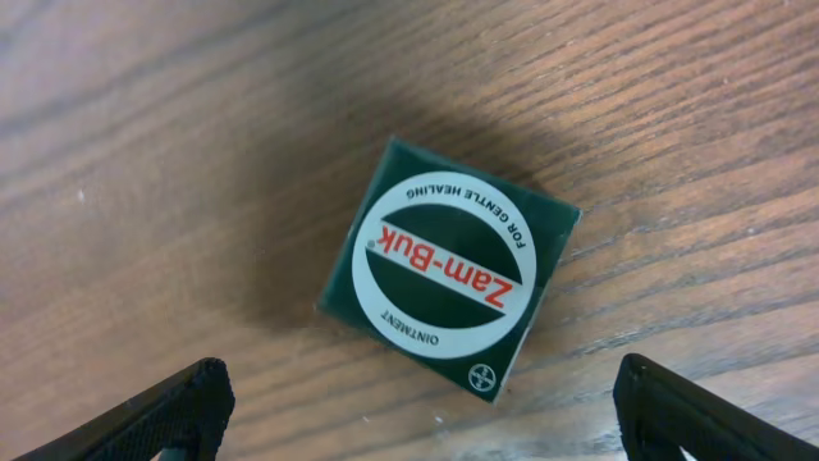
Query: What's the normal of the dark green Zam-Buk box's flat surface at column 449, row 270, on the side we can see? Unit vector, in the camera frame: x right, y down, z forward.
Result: [-0.21, -0.07, -0.98]
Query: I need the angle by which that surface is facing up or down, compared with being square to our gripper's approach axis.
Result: Up by 30 degrees.
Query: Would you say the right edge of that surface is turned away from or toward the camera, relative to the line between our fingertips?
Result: Toward the camera.
